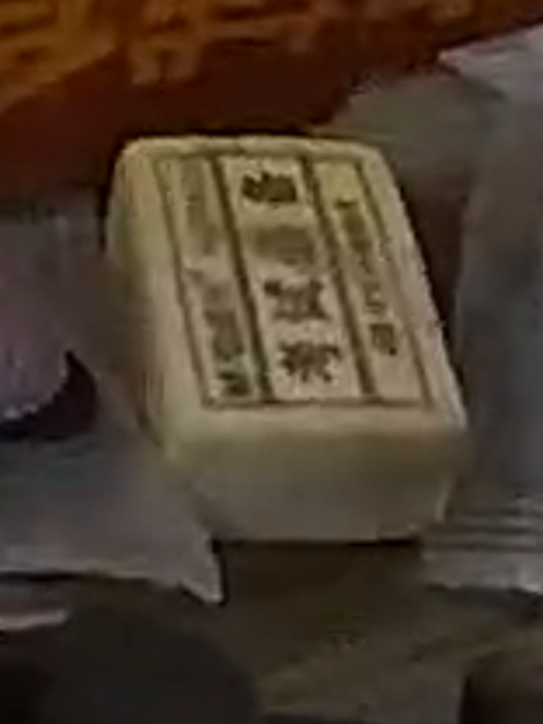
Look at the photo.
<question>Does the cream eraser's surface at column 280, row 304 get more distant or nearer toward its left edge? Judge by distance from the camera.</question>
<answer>Nearer</answer>
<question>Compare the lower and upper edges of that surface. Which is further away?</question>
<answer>The upper edge</answer>
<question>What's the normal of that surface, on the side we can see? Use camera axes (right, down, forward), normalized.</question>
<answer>[0.18, -0.67, -0.72]</answer>
